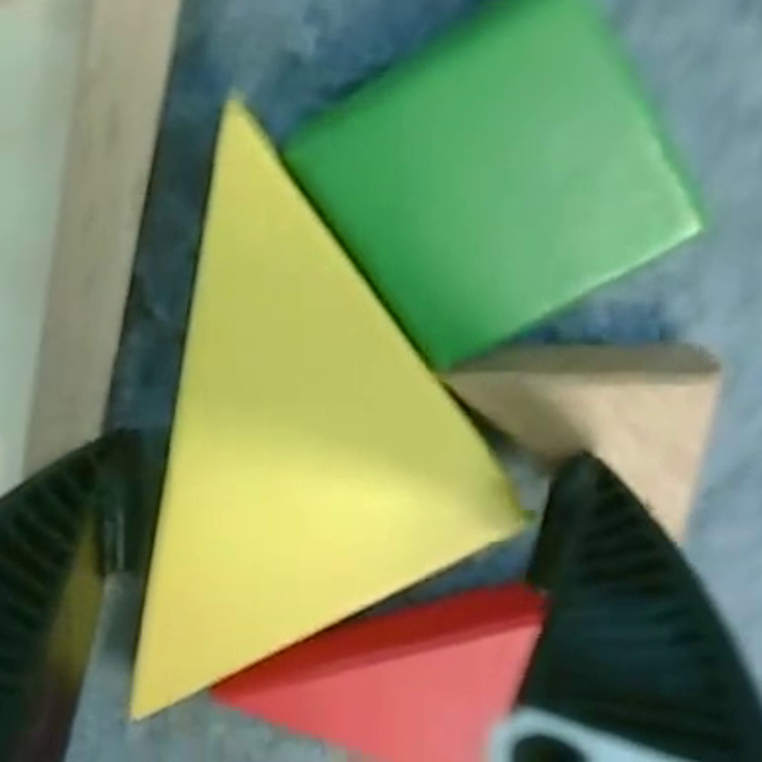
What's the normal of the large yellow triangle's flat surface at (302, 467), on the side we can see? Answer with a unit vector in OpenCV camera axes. [0.15, 0.48, -0.86]
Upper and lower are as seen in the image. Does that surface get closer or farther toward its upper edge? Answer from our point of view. closer
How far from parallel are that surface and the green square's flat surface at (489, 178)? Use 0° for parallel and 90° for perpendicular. 3 deg
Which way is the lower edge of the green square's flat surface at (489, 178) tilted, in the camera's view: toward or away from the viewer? away from the viewer
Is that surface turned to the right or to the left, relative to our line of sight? to the right
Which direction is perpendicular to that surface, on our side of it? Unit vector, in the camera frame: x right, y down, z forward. [0.12, 0.51, -0.85]
